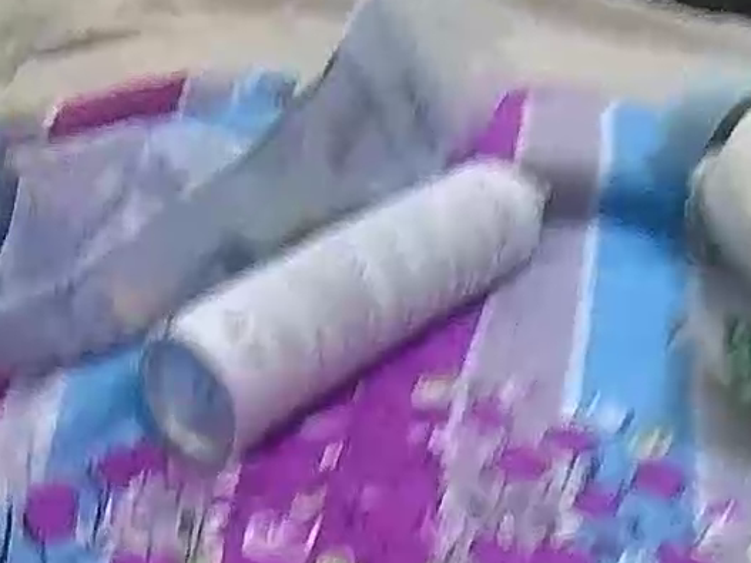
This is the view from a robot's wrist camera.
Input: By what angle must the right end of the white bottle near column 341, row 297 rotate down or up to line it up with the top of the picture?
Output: Turn it 32° down
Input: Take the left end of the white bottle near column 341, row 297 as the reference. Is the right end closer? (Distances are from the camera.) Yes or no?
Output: No
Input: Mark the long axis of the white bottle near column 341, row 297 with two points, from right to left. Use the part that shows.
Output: column 538, row 184 and column 154, row 427
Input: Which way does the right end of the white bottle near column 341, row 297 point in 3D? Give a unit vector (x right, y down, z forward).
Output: [0.64, -0.38, 0.67]
